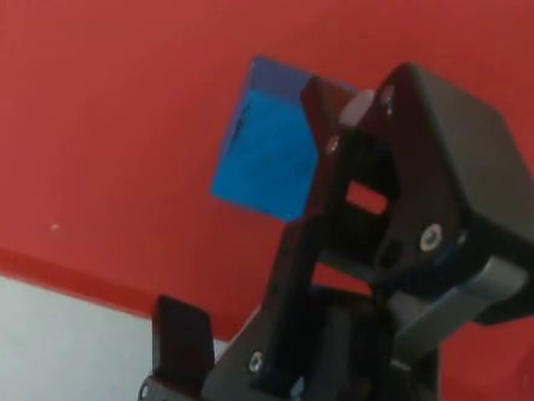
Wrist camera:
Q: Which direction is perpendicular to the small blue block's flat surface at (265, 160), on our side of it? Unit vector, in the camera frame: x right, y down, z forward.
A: (-0.08, 0.44, -0.89)
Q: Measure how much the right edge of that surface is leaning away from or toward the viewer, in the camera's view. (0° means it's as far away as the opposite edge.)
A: toward the viewer by 5°
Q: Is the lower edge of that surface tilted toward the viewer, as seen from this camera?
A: no
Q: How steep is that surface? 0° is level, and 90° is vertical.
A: 2°
